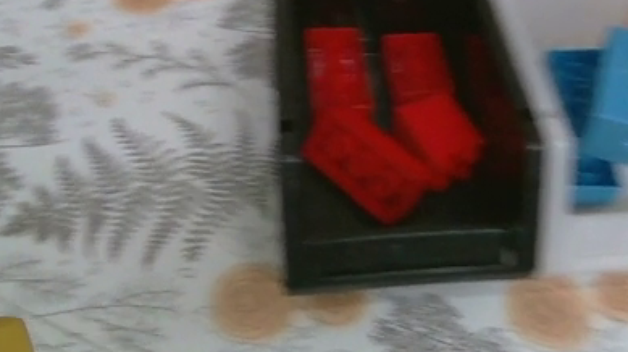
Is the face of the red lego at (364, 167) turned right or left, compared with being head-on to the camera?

Left

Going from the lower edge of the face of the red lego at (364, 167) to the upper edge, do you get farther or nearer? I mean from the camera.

Nearer

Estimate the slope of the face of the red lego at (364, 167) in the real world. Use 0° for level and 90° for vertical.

58 degrees

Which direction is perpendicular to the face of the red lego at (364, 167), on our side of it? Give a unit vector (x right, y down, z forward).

x=-0.56, y=0.24, z=-0.79

